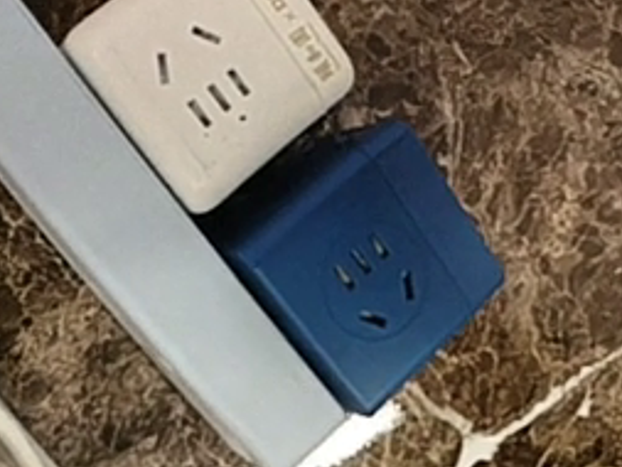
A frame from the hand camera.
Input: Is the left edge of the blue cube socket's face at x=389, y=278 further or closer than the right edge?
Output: closer
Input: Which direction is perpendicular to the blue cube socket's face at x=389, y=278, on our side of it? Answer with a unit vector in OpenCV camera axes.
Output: [0.39, 0.00, -0.92]
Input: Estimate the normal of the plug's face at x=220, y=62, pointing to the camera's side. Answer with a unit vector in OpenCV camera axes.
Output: [0.39, 0.01, -0.92]
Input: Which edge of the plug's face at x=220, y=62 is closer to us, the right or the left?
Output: the left edge
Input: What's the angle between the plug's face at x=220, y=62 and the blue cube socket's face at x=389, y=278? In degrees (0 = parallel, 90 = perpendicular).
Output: 0°
